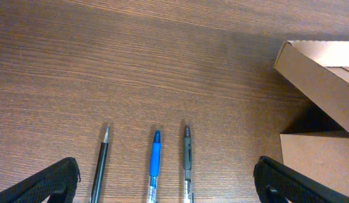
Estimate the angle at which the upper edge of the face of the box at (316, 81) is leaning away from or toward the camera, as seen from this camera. 1° toward the camera
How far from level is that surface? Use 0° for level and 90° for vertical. 89°
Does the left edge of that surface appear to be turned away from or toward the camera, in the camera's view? Away from the camera
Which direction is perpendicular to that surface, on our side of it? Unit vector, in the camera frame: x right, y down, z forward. (-0.99, 0.06, -0.14)
